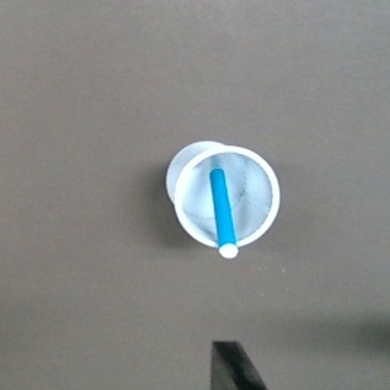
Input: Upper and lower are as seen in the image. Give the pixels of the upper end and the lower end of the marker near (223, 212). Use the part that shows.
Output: (215, 168) and (230, 258)
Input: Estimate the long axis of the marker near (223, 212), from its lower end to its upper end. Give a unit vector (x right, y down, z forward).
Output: x=-0.08, y=-0.76, z=0.64
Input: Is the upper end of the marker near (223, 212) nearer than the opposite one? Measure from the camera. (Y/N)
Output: N
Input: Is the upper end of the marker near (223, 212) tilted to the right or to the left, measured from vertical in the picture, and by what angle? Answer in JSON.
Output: {"direction": "left", "degrees": 9}
